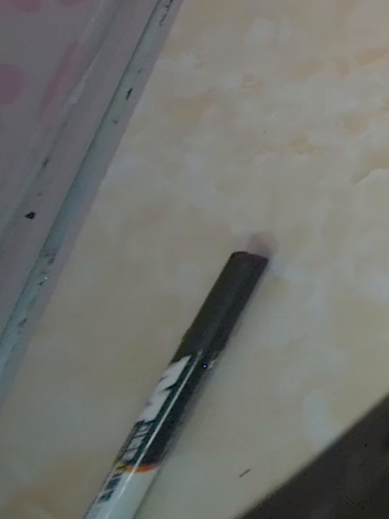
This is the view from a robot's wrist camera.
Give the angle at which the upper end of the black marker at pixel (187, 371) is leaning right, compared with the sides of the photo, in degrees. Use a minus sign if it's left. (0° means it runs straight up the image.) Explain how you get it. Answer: Ends: upper (253, 252); lower (106, 518)
Result: 29
